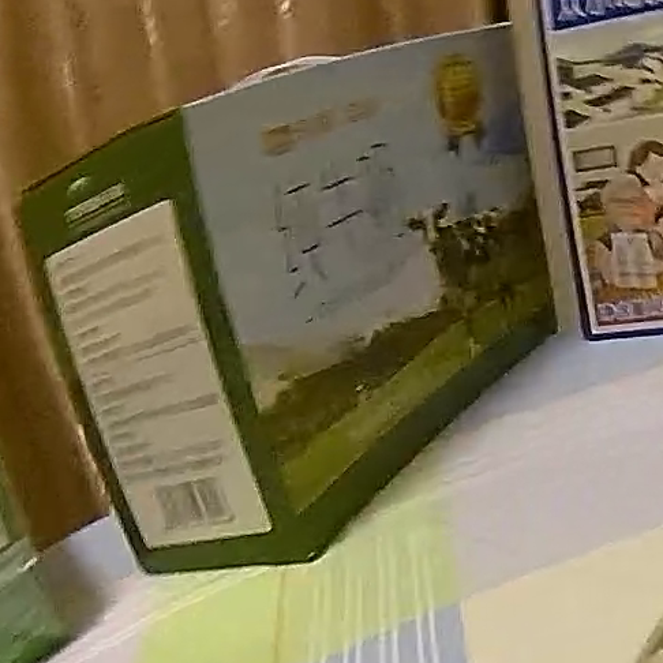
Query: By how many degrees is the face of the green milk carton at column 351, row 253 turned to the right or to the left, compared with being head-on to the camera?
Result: to the right by 51°
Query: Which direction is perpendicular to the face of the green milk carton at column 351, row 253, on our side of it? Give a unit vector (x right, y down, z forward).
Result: [0.76, -0.12, -0.64]
